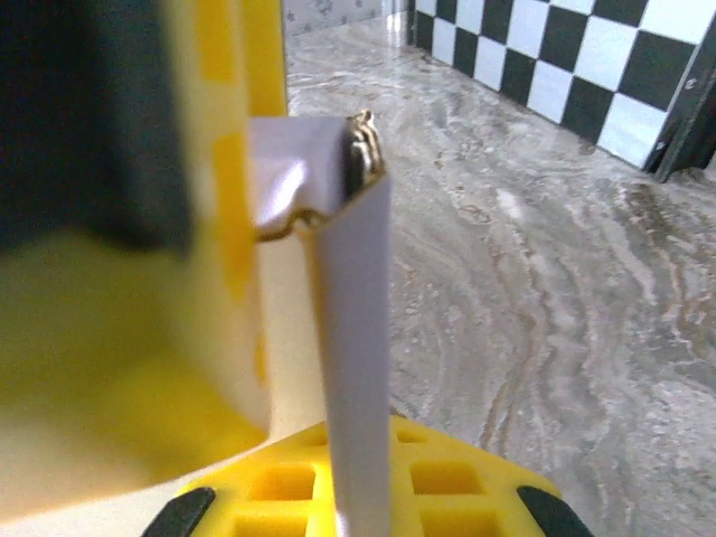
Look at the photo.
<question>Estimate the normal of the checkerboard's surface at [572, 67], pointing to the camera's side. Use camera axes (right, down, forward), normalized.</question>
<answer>(-0.91, 0.31, -0.27)</answer>
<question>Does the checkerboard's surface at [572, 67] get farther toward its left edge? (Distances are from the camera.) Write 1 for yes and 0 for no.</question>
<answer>1</answer>
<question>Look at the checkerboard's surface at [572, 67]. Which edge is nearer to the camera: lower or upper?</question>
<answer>the upper edge</answer>
